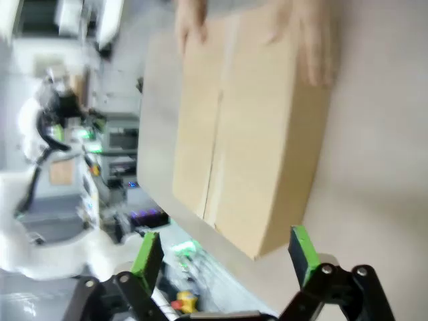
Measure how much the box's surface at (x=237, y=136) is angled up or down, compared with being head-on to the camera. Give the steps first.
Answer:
Normal (right, down, forward): (-0.79, 0.07, -0.61)
Result: 1° down
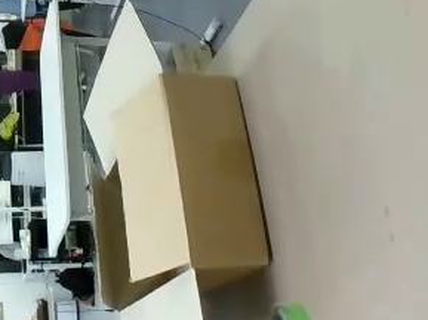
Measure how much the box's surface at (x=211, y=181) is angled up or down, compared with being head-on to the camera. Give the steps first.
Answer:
Normal (right, down, forward): (0.41, -0.38, -0.83)
Result: 23° up
